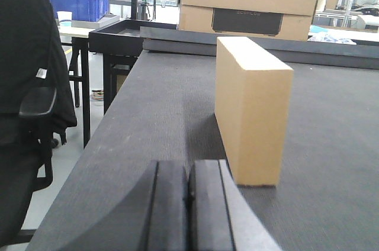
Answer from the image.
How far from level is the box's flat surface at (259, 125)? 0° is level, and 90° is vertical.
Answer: 86 degrees
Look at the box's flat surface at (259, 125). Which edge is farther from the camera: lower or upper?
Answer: Lower
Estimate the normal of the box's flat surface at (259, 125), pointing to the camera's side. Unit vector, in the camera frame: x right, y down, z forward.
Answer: x=-0.02, y=0.37, z=-0.93
